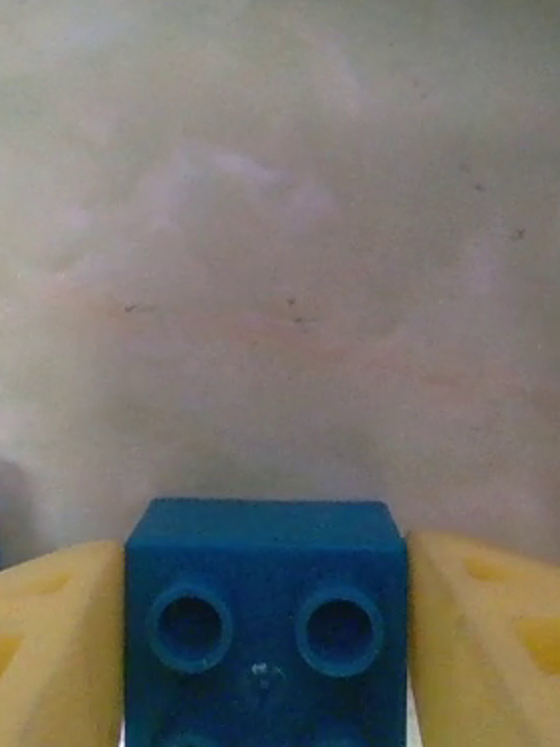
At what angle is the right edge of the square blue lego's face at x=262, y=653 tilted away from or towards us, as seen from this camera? 1 deg towards us
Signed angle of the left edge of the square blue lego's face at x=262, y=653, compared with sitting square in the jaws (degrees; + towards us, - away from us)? -1
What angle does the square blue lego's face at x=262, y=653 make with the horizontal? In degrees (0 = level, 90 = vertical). 1 deg
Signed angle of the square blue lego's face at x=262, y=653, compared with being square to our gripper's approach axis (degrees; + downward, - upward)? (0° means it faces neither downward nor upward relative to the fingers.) -27
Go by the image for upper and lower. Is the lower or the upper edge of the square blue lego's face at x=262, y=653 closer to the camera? The upper edge
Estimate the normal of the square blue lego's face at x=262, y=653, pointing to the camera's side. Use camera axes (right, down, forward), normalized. [0.00, 0.10, -0.99]
